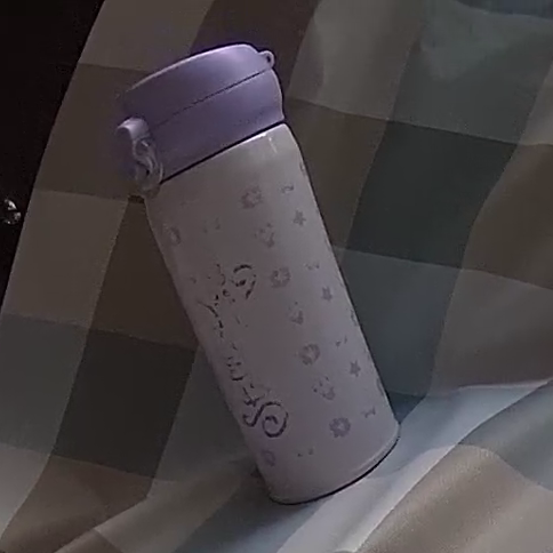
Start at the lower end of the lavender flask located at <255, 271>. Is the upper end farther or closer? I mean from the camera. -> closer
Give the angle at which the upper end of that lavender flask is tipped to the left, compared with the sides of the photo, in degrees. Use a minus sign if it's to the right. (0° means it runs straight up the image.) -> 20
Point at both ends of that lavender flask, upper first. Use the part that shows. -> <186, 56> and <344, 487>
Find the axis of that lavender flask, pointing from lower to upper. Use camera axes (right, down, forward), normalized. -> [-0.39, -0.90, -0.16]
